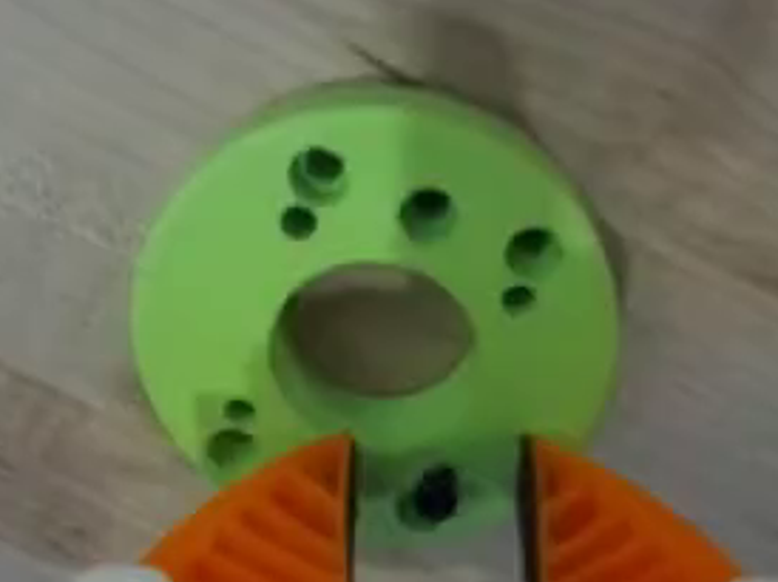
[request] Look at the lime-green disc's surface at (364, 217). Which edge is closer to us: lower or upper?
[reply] Upper.
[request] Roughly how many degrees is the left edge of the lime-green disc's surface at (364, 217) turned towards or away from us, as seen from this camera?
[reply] 4 deg away.
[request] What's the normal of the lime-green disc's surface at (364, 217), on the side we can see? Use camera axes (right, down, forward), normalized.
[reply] [-0.05, 0.40, -0.92]
